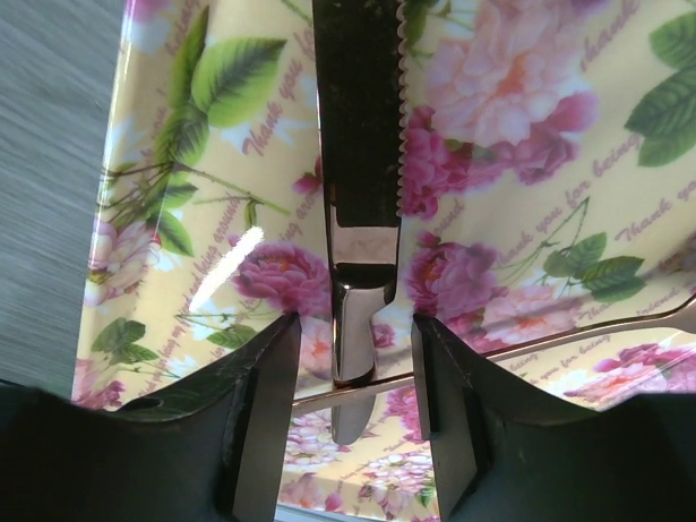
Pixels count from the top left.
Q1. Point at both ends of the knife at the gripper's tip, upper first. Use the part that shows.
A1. column 365, row 0 and column 356, row 386

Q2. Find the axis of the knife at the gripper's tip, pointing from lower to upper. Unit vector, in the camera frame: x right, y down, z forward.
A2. x=0.00, y=-0.77, z=-0.64

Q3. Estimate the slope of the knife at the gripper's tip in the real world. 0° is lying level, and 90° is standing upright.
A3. 5 degrees

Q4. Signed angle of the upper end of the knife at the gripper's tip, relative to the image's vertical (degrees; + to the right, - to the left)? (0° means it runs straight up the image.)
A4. 1

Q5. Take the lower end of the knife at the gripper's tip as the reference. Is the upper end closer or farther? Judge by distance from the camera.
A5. Closer

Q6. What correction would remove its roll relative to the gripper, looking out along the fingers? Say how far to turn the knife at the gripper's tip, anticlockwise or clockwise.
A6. Turn it anticlockwise by 1 degree

